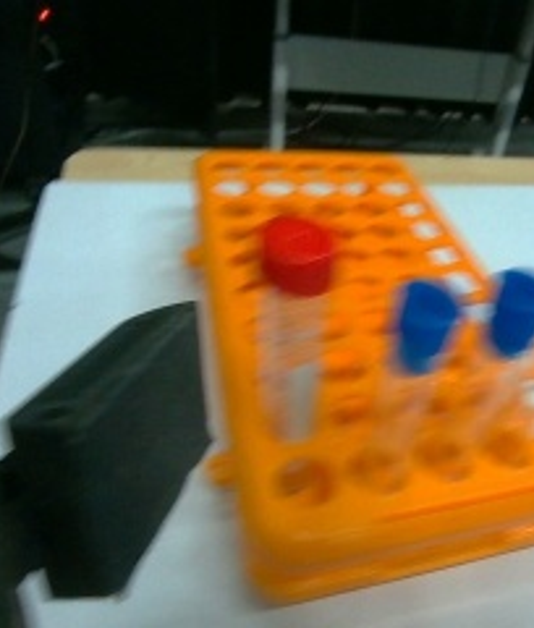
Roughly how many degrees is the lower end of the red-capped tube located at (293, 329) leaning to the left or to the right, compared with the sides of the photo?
3 degrees left.

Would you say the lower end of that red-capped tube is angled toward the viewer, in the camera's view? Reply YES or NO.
NO

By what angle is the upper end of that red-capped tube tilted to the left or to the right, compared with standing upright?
1 degree left.

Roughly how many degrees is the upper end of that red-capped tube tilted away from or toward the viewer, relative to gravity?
4 degrees toward.

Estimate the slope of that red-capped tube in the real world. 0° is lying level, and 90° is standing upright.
86 degrees.

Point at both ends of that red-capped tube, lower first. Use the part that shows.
(287, 440) and (299, 219)

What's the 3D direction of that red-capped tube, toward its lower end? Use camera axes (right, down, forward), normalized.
(-0.01, 0.72, 0.69)

